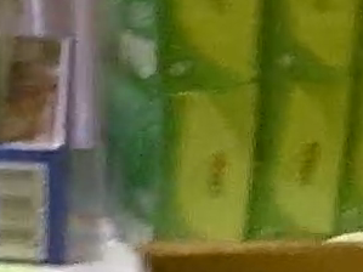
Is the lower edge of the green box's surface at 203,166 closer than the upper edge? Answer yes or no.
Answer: No
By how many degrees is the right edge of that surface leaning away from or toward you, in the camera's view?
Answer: 29° away
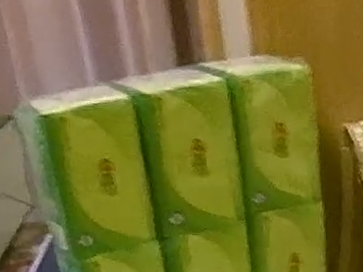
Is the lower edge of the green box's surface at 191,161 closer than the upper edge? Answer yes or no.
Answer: No
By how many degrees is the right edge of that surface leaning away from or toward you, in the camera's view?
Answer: 19° away
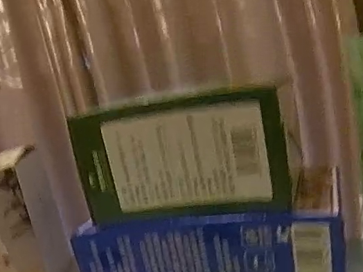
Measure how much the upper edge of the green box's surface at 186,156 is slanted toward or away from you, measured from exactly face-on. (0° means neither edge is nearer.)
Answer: 12° toward
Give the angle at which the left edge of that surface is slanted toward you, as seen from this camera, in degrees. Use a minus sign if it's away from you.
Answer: -14
